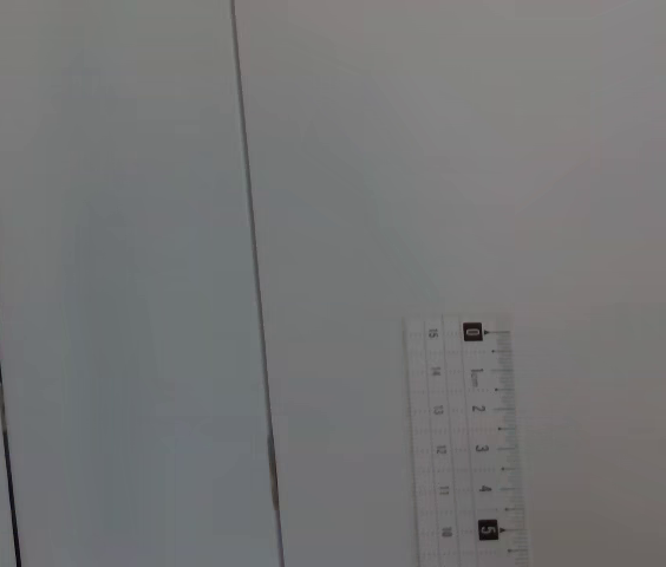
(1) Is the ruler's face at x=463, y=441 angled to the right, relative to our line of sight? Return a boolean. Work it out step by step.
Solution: Normal (right, down, forward): x=-0.66, y=0.07, z=-0.75
Result: false
